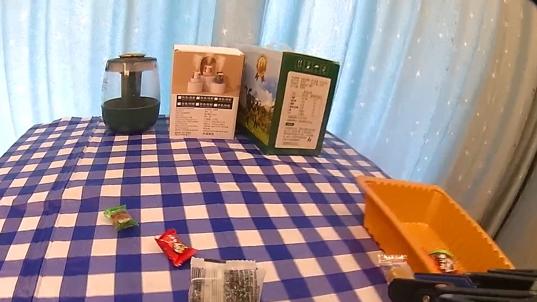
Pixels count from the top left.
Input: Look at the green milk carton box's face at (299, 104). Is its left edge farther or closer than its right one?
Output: Closer.
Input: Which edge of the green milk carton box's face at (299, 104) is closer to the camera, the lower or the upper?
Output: Upper.
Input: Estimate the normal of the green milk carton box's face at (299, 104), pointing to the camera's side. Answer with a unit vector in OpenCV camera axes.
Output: x=0.40, y=0.40, z=-0.83
